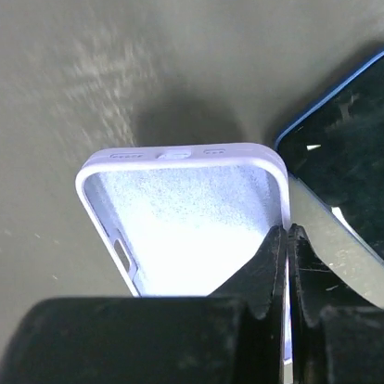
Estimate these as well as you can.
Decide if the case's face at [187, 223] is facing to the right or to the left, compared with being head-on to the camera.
To the left
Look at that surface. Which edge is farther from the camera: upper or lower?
The lower edge
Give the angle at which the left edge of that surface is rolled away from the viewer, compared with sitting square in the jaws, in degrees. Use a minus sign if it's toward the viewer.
-3
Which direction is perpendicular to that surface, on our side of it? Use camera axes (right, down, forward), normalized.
[-0.16, 0.61, -0.78]
